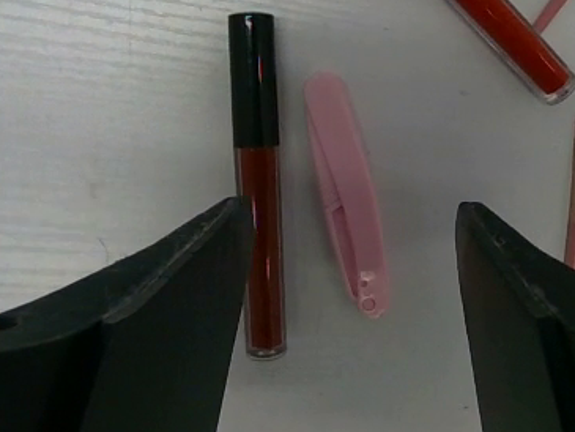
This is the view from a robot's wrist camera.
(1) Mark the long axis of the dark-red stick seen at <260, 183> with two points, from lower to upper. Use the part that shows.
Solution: <273, 358> and <248, 13>
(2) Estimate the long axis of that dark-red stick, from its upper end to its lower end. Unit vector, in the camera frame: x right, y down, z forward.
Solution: [0.07, 0.96, 0.27]
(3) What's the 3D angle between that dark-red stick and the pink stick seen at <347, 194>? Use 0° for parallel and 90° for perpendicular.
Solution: 10 degrees.
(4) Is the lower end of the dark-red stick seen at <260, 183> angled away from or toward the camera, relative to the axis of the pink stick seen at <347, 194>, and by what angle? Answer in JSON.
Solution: {"direction": "away", "degrees": 3}
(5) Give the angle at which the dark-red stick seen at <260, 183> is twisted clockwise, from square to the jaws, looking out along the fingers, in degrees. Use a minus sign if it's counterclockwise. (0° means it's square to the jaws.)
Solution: -3
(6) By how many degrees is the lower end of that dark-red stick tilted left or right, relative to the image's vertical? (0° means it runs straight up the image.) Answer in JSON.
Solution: {"direction": "right", "degrees": 4}
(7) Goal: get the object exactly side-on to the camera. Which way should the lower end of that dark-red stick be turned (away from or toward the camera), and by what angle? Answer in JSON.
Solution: {"turn": "toward", "degrees": 13}
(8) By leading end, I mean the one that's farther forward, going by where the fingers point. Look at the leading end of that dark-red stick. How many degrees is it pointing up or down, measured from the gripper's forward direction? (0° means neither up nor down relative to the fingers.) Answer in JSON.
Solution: {"direction": "up", "degrees": 49}
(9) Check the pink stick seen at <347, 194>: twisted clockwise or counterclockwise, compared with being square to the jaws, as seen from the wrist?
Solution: Counterclockwise.
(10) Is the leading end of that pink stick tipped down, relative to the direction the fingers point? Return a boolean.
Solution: False
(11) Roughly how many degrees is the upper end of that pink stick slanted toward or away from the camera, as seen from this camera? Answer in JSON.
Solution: {"direction": "toward", "degrees": 13}
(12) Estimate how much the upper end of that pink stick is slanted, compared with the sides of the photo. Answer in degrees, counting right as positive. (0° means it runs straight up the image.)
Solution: -13
